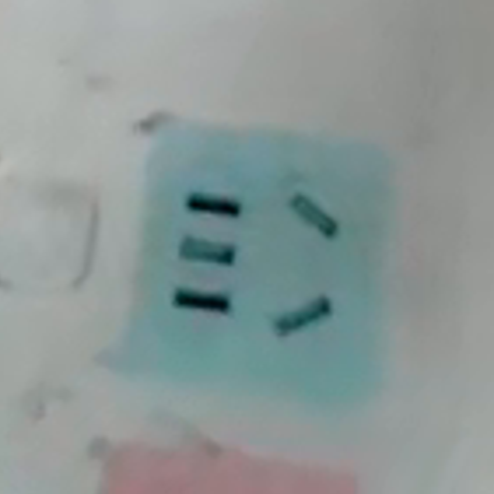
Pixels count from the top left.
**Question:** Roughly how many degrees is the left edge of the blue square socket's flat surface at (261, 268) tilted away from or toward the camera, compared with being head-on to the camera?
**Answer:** toward by 5°

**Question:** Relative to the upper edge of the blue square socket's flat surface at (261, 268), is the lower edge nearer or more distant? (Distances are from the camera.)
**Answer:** nearer

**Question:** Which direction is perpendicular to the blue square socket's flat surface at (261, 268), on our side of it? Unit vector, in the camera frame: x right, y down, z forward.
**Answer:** (0.08, -0.43, -0.90)

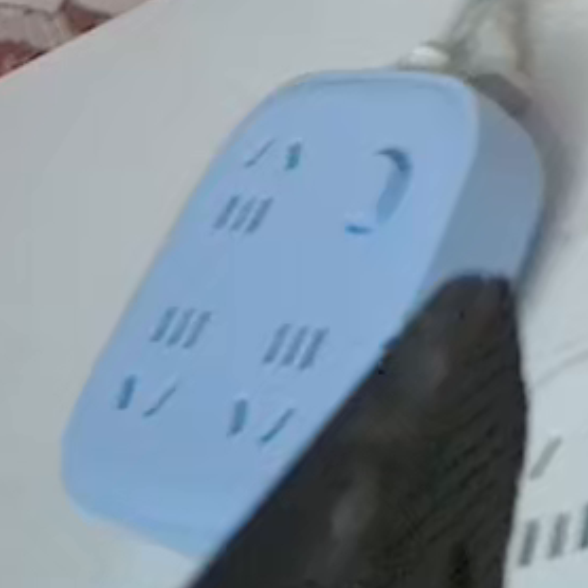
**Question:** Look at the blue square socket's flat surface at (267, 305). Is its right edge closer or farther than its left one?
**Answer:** closer

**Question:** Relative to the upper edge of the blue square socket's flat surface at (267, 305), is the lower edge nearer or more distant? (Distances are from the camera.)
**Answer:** nearer

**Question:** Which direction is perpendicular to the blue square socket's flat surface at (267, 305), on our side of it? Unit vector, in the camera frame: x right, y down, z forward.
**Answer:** (-0.68, -0.43, -0.59)

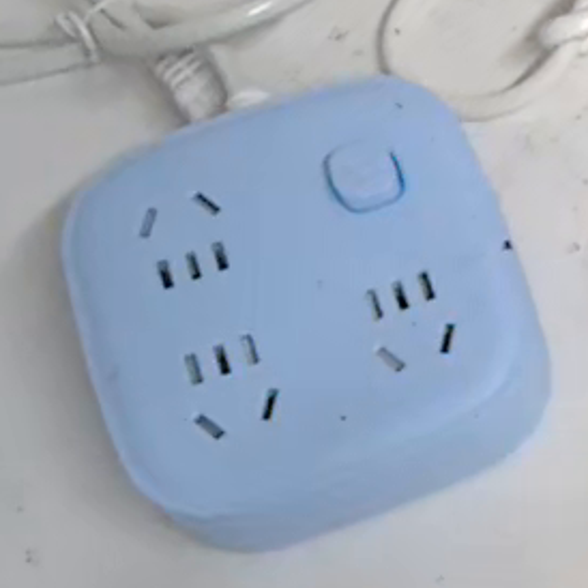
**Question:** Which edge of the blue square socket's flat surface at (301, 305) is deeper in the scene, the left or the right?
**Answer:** left

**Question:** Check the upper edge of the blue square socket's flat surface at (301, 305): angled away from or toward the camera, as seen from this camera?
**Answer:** away

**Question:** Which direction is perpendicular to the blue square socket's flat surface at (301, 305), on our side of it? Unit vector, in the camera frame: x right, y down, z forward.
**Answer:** (-0.30, -0.43, -0.85)

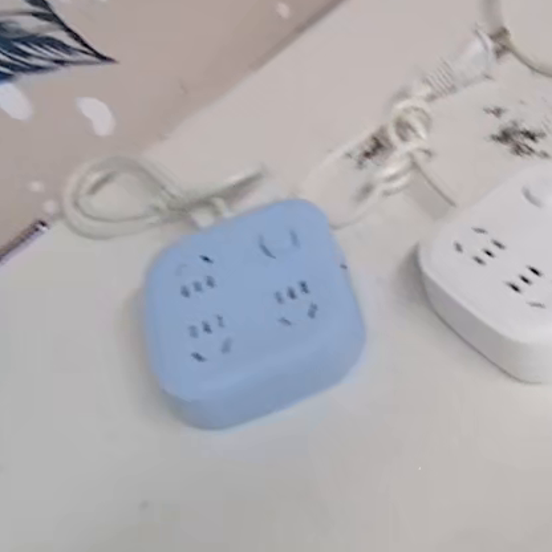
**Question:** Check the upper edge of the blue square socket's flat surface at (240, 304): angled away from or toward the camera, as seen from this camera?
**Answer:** away

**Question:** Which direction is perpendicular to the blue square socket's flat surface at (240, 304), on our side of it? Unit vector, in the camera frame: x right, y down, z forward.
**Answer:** (-0.28, -0.60, -0.75)

